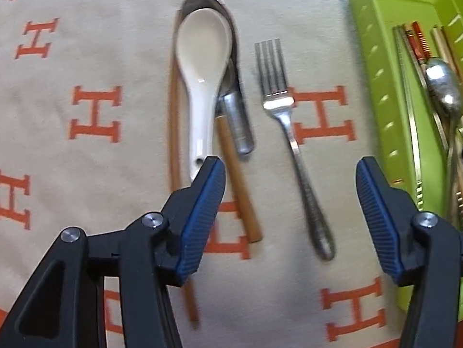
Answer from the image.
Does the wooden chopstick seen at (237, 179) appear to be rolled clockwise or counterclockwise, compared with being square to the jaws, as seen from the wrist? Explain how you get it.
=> Ends: upper (220, 115); lower (256, 242)
Axis, lower to upper (right, down, forward): [-0.25, -0.97, 0.06]
Fingers: [0.17, -0.55, 0.82]
Result: counterclockwise
